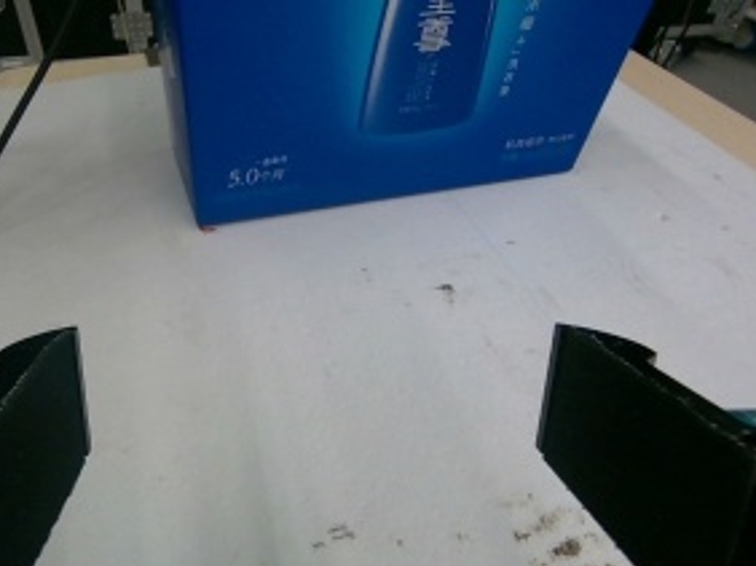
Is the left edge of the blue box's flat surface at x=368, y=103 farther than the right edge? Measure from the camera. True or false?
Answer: False
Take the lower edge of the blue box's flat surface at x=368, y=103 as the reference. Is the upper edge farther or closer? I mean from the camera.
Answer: Closer
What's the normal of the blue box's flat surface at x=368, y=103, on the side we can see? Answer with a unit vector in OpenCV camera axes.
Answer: x=0.36, y=0.69, z=-0.63
